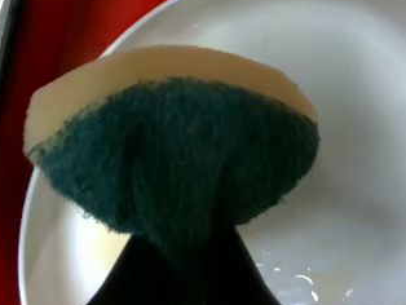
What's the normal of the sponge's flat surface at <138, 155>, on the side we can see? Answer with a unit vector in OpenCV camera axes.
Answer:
x=0.07, y=0.27, z=-0.96
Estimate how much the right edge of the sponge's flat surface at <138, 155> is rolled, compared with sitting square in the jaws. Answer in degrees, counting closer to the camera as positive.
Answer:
-2
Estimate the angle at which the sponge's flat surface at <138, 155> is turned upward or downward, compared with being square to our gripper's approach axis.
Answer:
upward by 20 degrees
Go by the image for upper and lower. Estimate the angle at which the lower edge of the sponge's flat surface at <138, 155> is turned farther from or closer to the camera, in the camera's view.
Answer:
farther from the camera by 16 degrees
